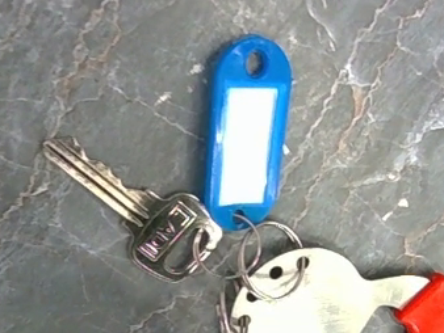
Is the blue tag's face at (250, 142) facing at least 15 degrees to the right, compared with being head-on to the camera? yes
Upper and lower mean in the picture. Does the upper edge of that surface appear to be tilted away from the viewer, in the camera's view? no
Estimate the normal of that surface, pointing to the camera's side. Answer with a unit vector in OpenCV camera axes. [0.38, 0.24, -0.89]
